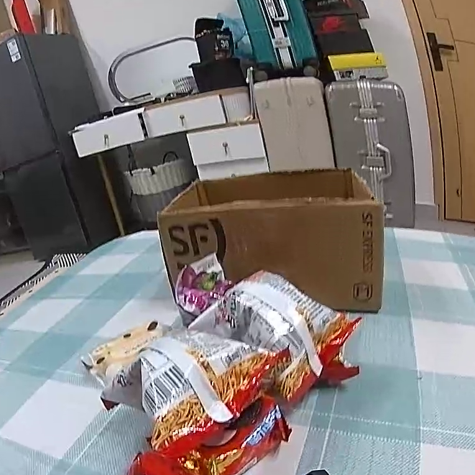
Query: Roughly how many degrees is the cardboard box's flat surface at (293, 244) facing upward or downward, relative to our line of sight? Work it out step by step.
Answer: Normal (right, down, forward): [-0.20, 0.32, -0.92]
Result: 19° down.
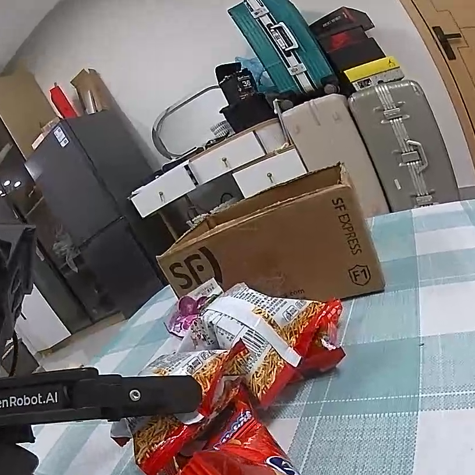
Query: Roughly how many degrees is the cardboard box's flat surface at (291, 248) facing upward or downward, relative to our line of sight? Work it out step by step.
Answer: Normal (right, down, forward): [-0.30, 0.31, -0.90]
Result: 20° down.
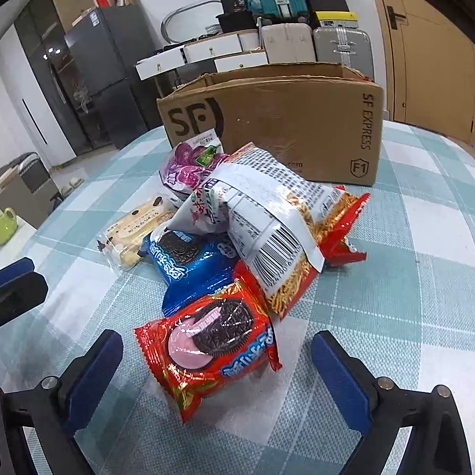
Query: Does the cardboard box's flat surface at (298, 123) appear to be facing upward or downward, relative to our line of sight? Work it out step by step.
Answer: Normal (right, down, forward): [-0.26, 0.70, -0.67]
Result: Down.
